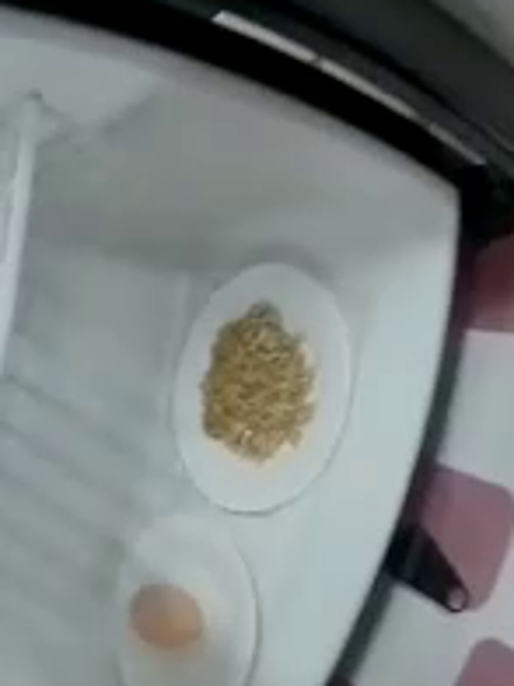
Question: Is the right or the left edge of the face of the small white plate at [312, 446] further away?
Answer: The left edge

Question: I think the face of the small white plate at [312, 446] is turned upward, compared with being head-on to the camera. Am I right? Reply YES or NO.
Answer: YES

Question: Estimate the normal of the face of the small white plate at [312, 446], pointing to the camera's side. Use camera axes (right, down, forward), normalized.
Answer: x=-0.69, y=-0.18, z=-0.70

